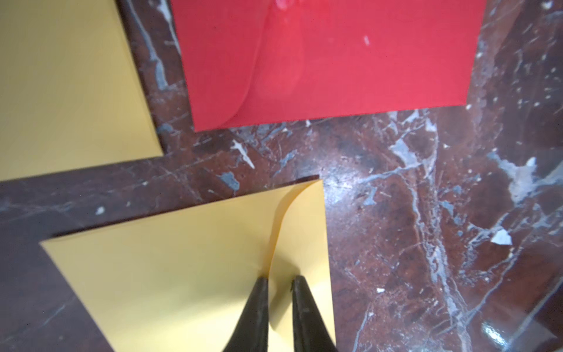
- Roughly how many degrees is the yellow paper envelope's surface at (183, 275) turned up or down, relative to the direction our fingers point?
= up by 11 degrees
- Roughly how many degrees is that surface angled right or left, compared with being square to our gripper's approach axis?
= right by 9 degrees
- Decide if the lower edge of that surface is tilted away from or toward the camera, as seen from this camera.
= away
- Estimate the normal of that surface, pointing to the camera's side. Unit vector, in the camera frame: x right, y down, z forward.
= [0.15, 0.27, -0.95]
